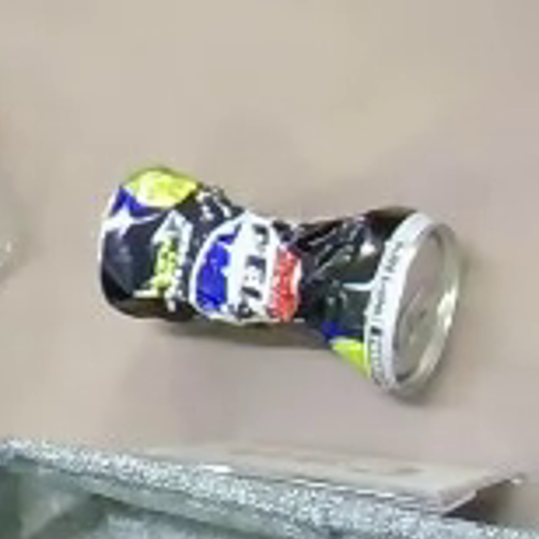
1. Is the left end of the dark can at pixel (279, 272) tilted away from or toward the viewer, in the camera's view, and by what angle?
32 deg away from the viewer
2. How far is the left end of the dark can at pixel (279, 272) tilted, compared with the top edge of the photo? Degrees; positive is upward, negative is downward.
11
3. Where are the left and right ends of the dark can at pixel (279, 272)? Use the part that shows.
(101, 237) and (455, 309)
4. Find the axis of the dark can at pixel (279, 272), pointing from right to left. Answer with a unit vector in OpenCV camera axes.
[-0.83, -0.16, 0.53]
